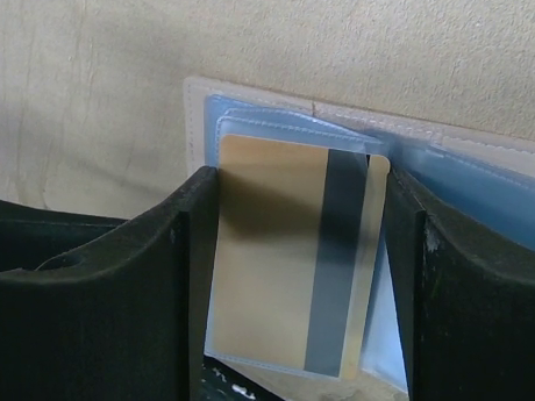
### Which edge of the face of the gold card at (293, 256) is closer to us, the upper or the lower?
upper

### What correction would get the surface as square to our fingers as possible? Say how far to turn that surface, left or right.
turn it 12 degrees right

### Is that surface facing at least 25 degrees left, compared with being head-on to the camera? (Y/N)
N

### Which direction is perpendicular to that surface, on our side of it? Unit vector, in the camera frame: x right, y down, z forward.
(-0.25, 0.43, -0.87)

